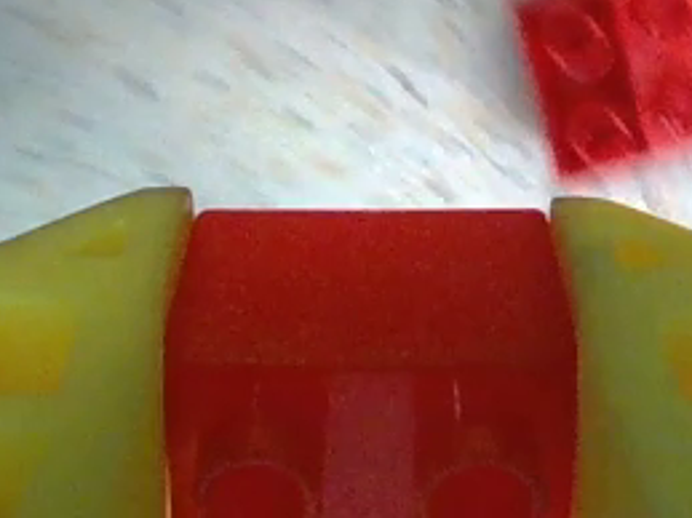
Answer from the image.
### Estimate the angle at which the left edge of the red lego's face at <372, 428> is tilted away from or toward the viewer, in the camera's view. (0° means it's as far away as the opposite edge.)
0 deg

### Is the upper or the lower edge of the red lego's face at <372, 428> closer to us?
the upper edge

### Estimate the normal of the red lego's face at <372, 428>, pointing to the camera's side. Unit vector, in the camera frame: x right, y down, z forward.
(-0.02, 0.33, -0.94)

